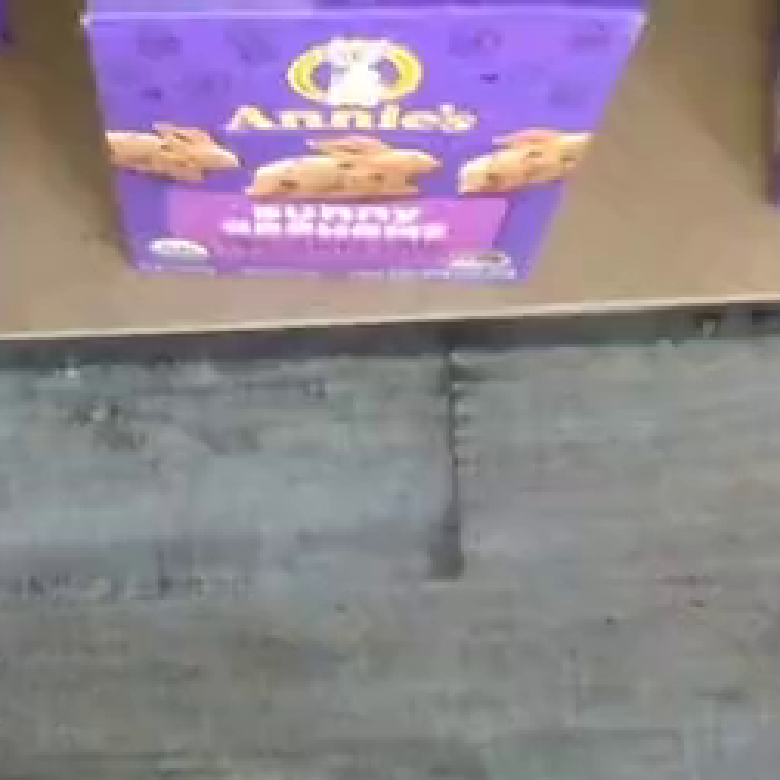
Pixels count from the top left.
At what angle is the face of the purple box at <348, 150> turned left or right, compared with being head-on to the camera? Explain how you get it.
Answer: Normal (right, down, forward): x=-0.02, y=0.96, z=-0.26
Result: left by 2 degrees
